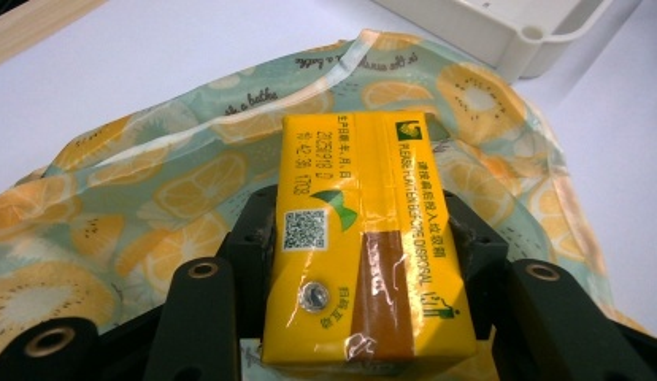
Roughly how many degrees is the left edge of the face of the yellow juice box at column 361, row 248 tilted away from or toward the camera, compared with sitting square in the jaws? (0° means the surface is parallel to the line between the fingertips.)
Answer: 0 degrees.
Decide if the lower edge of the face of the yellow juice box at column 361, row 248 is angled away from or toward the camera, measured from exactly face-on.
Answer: Toward the camera.
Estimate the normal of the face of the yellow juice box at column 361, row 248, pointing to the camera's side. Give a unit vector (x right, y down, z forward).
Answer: (0.02, -0.53, -0.84)
